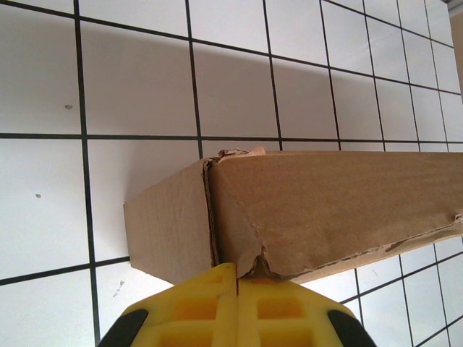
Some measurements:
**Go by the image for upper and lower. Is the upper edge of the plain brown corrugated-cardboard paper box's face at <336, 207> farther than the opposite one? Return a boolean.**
True

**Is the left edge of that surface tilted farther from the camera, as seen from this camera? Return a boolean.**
False

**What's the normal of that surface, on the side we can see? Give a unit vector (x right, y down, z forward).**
x=0.35, y=-0.66, z=-0.67

